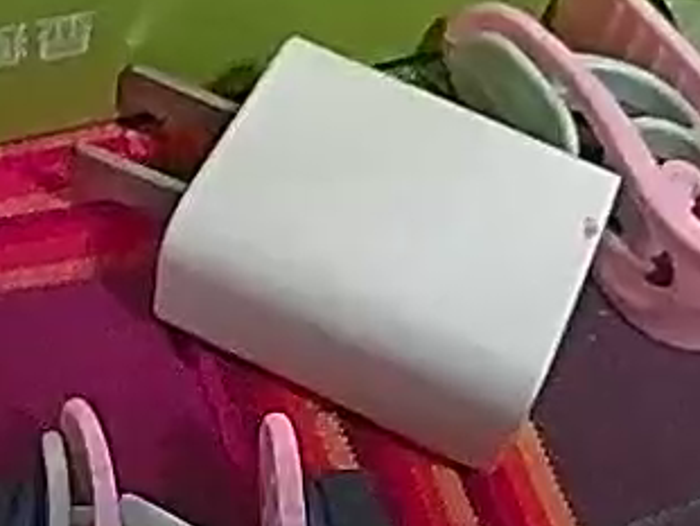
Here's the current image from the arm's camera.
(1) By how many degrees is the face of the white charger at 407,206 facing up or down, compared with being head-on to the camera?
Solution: Up by 36 degrees.
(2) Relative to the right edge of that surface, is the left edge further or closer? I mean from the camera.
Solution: Closer.
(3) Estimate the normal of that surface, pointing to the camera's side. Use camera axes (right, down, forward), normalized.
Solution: x=0.15, y=-0.54, z=-0.83
